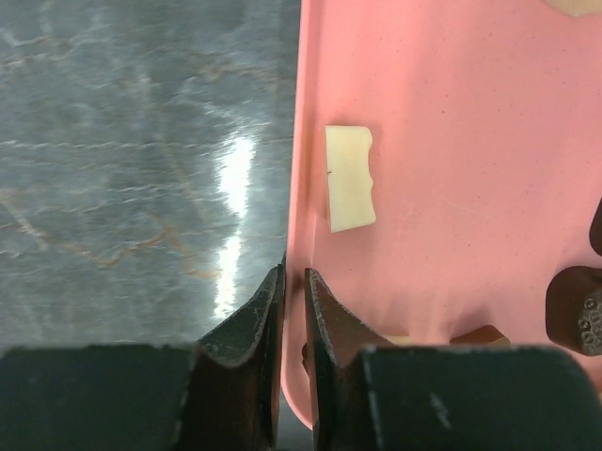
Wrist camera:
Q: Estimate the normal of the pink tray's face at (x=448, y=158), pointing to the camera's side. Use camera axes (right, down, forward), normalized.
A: [-0.05, 0.22, -0.98]
